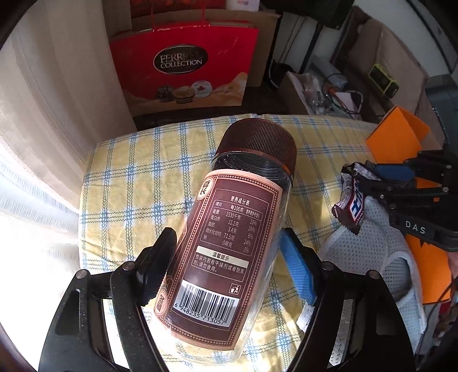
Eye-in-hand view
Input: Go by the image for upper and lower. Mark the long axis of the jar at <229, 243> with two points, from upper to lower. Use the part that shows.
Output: <265, 119> and <187, 360>
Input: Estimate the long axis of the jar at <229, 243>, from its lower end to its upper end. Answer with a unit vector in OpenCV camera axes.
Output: [0.29, -0.83, 0.47]
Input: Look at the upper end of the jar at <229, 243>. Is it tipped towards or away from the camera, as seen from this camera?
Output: away from the camera
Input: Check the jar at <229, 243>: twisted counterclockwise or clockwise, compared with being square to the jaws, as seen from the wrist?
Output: clockwise
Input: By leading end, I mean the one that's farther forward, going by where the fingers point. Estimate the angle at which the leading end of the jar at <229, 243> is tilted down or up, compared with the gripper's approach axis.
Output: 46° up
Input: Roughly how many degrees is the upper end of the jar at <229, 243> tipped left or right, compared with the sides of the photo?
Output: 18° right
